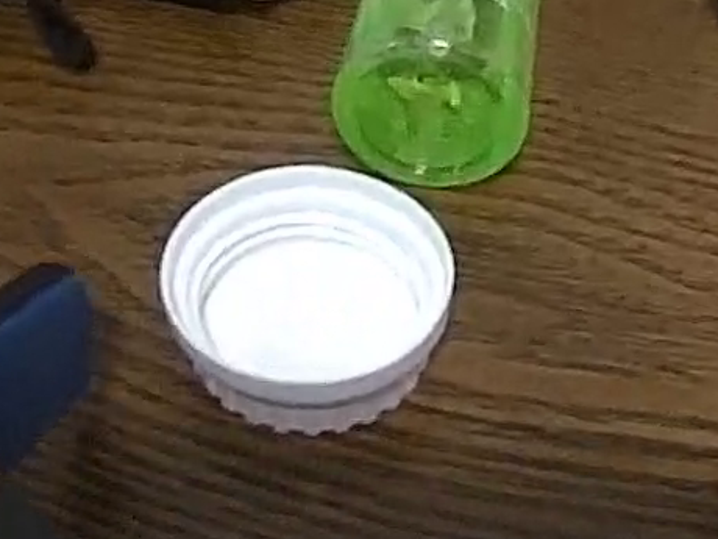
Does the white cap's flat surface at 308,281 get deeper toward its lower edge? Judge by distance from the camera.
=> No.
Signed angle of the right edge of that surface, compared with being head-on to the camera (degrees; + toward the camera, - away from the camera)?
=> 5
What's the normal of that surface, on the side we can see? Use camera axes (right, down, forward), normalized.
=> x=-0.05, y=-0.58, z=-0.81
